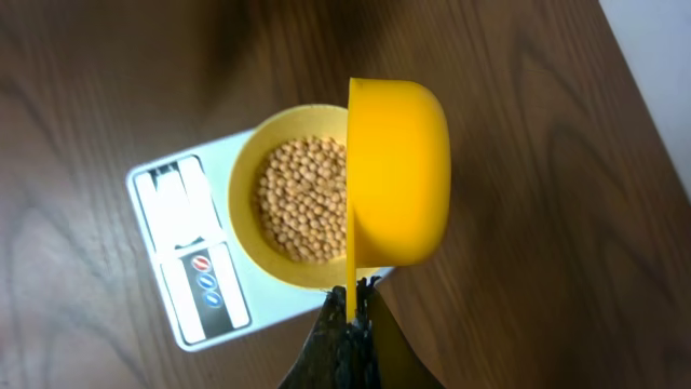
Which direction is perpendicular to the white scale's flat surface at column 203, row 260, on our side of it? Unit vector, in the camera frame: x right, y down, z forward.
(0.04, -0.02, -1.00)
